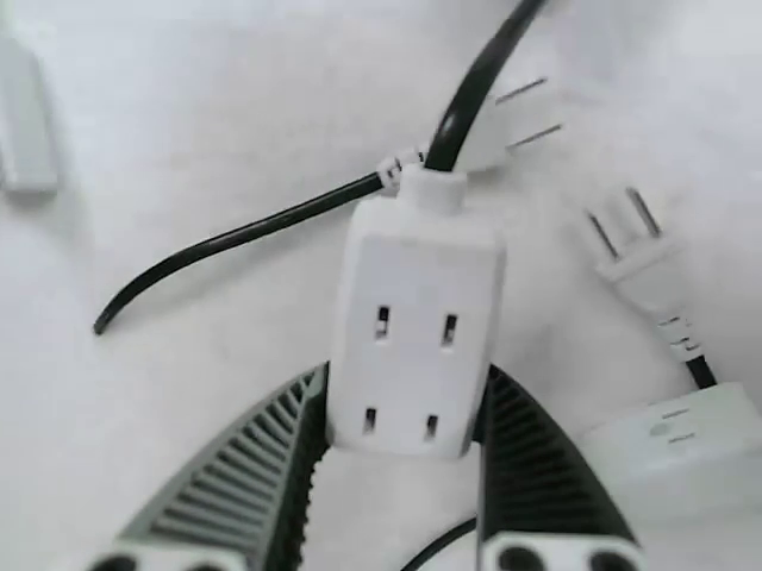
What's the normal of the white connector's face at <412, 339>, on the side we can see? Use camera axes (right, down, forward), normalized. x=-0.07, y=0.29, z=-0.95
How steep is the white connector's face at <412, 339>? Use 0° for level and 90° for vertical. 4°
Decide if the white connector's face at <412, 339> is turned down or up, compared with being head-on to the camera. down
